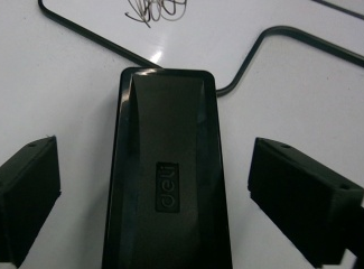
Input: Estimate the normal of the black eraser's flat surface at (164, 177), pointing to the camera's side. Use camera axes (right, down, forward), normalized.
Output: (0.19, -0.42, -0.89)
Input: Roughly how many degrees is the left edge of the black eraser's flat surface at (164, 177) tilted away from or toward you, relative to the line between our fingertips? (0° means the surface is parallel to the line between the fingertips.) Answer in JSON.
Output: {"direction": "toward", "degrees": 1}
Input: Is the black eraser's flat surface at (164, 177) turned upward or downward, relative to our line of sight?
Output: up
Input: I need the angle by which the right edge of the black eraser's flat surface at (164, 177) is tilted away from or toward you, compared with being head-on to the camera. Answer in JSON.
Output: {"direction": "away", "degrees": 8}
